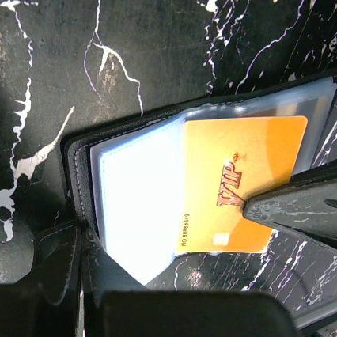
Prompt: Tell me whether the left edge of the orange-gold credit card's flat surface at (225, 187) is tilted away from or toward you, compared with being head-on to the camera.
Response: Toward me

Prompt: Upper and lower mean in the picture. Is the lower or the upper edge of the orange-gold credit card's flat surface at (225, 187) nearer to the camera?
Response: The upper edge

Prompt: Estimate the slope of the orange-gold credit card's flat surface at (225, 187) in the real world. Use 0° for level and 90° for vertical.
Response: 29°

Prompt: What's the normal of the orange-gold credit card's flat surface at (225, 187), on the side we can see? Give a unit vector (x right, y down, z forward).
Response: [0.15, 0.46, -0.87]

